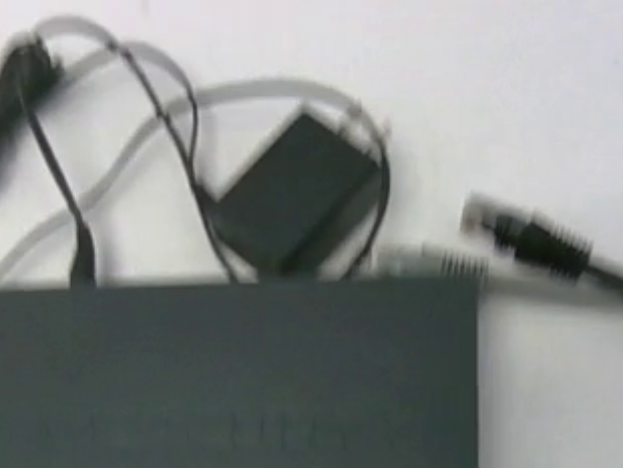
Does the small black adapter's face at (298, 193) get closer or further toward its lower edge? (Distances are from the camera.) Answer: closer
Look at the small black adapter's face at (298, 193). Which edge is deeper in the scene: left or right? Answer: left
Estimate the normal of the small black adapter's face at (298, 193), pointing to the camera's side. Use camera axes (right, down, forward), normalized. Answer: [-0.11, -0.48, -0.87]
